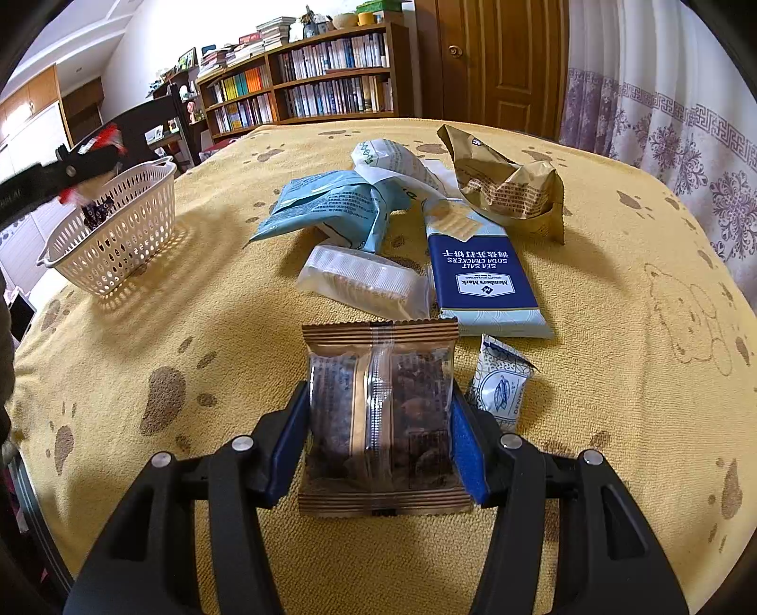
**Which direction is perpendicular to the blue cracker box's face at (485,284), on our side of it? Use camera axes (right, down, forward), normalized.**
[-0.07, -0.65, -0.75]

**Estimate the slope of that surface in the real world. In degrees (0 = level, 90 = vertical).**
1°.

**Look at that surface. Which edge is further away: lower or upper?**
Upper.

